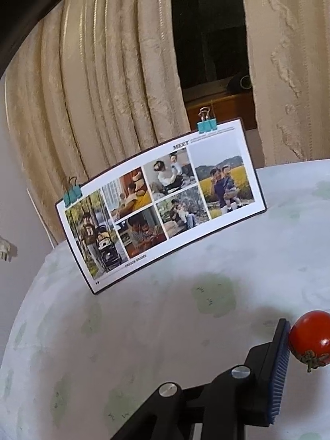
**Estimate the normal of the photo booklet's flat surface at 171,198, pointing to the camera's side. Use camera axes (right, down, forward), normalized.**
(-0.06, 0.13, -0.99)

